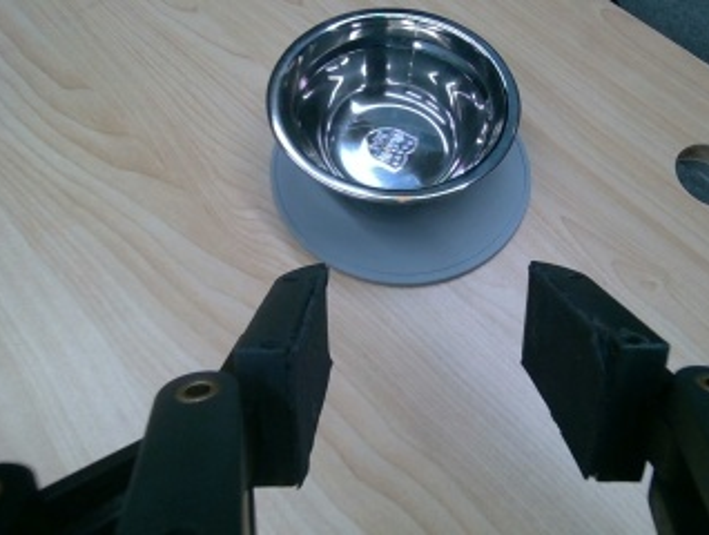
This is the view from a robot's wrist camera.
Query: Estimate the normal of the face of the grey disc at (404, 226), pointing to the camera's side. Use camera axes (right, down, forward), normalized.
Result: x=-0.02, y=-0.41, z=-0.91
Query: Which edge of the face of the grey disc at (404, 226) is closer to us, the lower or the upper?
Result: the lower edge
